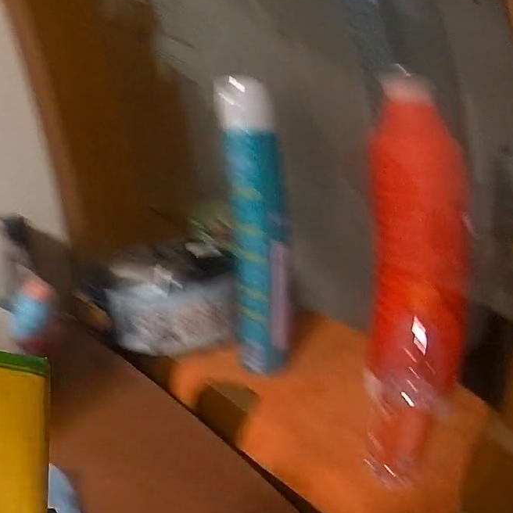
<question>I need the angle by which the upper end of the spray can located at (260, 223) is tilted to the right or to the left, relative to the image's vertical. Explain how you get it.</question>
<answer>Ends: upper (239, 75); lower (259, 373)
Result: left by 4 degrees</answer>
